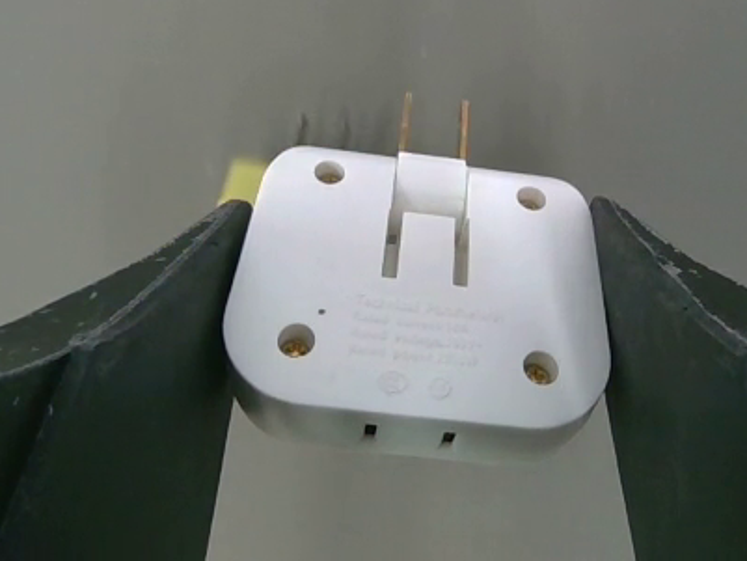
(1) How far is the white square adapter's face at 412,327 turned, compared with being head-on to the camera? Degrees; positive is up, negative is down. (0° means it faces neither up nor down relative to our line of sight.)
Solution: 32
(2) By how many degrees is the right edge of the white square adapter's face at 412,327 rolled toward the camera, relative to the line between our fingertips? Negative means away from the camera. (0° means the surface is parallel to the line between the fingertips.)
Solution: -7
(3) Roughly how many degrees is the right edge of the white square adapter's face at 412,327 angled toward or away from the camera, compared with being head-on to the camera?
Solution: away by 8 degrees
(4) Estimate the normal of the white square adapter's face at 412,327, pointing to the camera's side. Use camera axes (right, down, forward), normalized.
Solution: [0.07, -0.57, -0.82]
